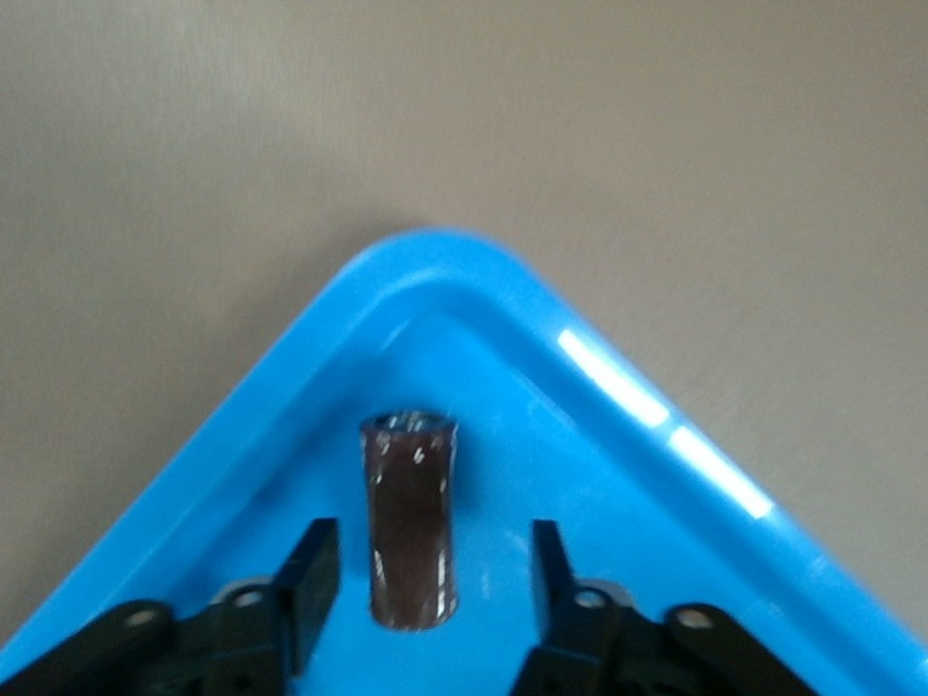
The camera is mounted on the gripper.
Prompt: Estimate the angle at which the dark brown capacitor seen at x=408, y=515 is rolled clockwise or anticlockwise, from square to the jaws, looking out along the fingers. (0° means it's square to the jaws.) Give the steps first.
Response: Ends: lower x=412, y=631; upper x=405, y=409
Axis, upper to lower (right, down, forward): (0.01, 0.99, 0.15)
Fingers: (0.01, -0.08, 1.00)
Result: 0 degrees.

